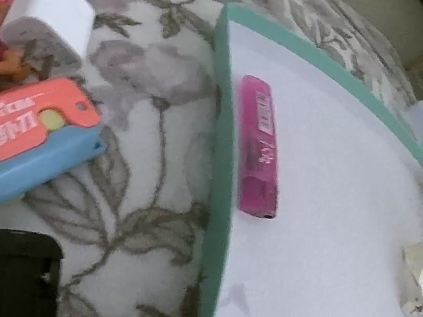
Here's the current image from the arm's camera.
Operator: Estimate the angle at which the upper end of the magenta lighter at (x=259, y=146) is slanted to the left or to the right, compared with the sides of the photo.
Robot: 2 degrees to the left
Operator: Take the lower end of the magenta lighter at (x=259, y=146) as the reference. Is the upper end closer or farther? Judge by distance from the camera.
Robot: farther
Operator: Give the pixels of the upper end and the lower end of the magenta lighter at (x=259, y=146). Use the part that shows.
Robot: (x=252, y=75) and (x=257, y=217)
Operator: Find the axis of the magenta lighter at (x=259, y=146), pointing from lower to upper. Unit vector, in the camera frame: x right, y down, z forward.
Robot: [0.08, -0.88, 0.47]
